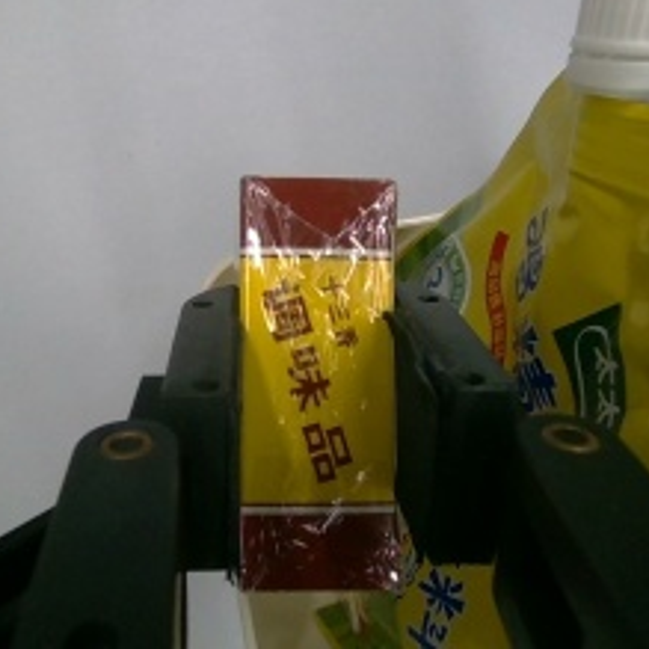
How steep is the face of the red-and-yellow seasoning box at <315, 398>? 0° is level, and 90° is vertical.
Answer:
6°
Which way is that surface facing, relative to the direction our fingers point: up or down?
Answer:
up
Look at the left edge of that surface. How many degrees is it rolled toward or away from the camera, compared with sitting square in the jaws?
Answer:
1° toward the camera
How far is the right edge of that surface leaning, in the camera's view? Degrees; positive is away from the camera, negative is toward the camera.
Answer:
7
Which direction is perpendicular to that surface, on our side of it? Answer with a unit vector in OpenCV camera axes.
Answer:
[0.13, -0.07, -0.99]
